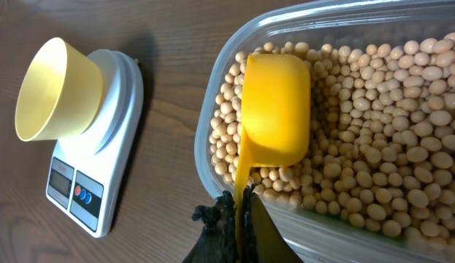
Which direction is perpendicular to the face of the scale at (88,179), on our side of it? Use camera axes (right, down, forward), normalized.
(-0.54, -0.12, -0.83)
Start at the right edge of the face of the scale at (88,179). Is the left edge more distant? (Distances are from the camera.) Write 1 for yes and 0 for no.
1
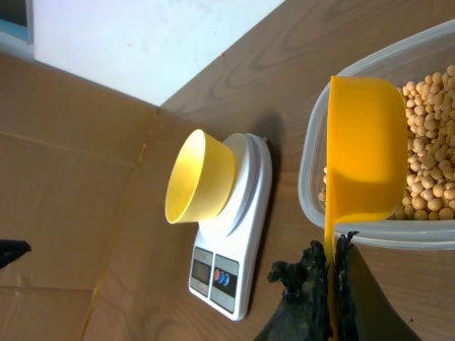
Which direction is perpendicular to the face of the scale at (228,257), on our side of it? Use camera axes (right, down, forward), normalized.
(-0.90, -0.16, -0.41)
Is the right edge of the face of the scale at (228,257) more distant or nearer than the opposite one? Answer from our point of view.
Nearer.
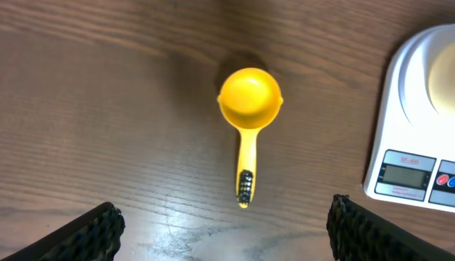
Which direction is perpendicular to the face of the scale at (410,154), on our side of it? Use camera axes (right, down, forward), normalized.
(0.10, 0.11, -0.99)
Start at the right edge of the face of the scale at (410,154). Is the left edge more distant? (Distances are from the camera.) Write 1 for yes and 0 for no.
0
